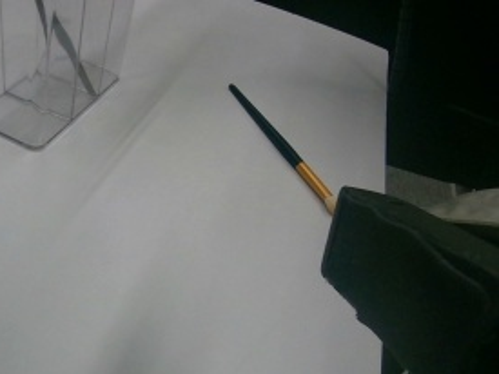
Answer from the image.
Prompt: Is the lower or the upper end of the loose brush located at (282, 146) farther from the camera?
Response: Upper.

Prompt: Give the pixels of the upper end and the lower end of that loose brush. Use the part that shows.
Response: (230, 85) and (337, 210)

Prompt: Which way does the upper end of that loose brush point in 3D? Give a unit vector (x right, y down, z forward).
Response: x=-0.47, y=-0.70, z=0.54

